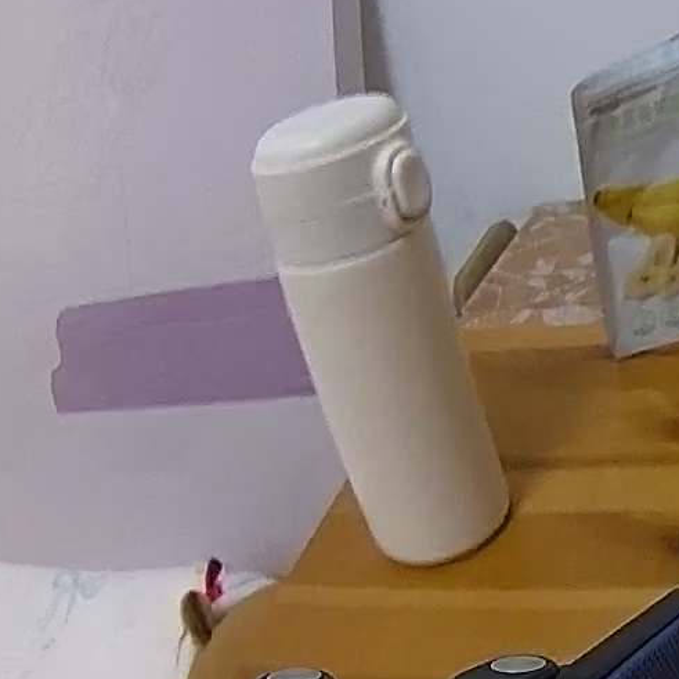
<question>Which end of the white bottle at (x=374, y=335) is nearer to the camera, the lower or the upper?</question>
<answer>Upper.</answer>
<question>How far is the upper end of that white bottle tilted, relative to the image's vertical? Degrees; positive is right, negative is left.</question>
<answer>-16</answer>
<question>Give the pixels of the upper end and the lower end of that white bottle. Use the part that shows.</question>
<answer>(x=320, y=105) and (x=449, y=560)</answer>
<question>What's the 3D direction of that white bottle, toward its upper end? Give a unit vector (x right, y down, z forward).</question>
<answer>x=-0.28, y=-0.87, z=-0.41</answer>
